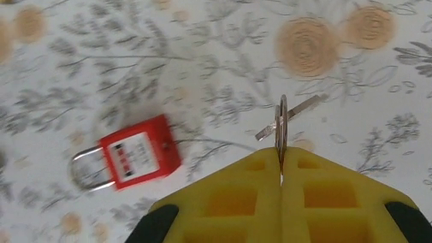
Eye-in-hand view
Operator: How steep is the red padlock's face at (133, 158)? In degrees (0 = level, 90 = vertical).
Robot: 1 deg
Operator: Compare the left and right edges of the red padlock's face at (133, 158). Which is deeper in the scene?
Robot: left
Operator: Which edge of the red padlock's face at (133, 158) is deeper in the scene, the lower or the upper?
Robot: lower
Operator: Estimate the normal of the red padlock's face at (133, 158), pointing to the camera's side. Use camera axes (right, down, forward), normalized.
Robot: x=-0.38, y=0.26, z=-0.89
